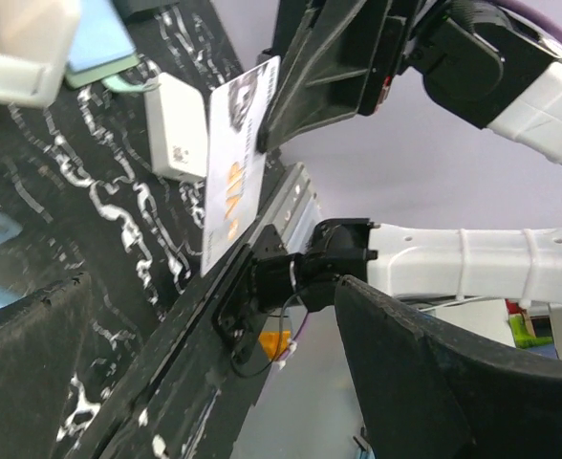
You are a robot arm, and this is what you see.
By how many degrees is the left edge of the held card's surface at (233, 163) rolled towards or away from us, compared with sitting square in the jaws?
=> 58° towards us
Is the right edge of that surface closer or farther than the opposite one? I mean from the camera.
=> Farther
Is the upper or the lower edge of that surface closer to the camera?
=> The upper edge
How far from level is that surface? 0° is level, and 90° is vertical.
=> 35°
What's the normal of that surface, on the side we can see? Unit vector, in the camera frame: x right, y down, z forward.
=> x=0.89, y=0.36, z=-0.27
